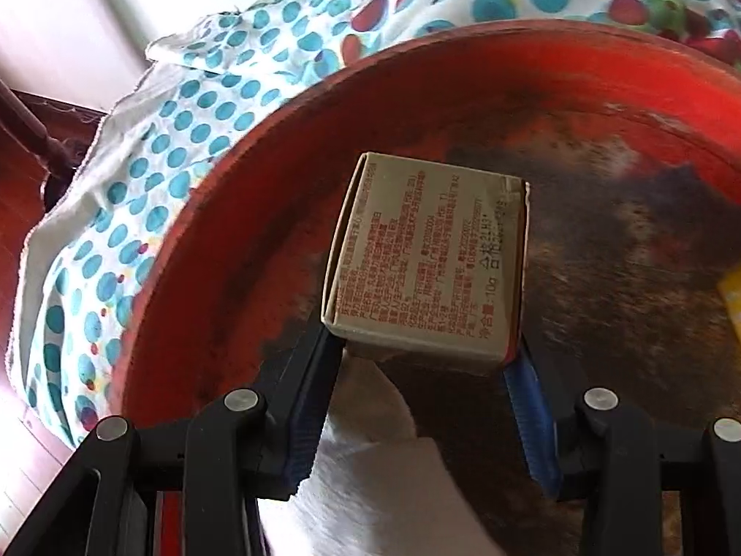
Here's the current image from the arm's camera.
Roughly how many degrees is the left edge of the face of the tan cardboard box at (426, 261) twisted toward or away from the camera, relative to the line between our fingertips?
0°.
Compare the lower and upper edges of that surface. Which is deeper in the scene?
Upper.
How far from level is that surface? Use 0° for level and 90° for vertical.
4°.
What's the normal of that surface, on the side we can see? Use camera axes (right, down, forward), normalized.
[-0.08, -0.30, -0.95]
